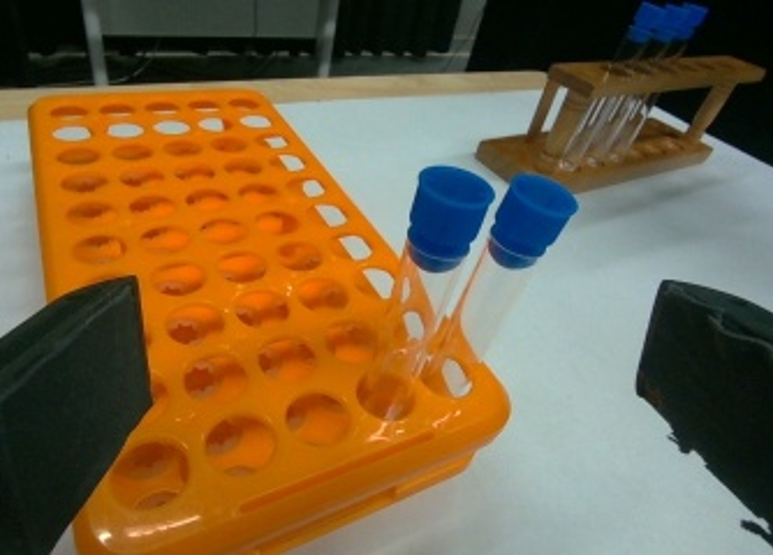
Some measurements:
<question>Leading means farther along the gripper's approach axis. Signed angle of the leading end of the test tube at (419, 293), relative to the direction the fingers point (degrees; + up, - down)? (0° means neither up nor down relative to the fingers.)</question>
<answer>-62</answer>
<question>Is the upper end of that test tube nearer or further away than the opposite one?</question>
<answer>nearer</answer>
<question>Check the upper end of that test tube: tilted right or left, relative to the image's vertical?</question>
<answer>right</answer>
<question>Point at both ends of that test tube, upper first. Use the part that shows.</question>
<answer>(459, 168) and (379, 417)</answer>
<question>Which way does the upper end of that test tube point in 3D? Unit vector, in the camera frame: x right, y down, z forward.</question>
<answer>x=0.17, y=-0.70, z=-0.69</answer>
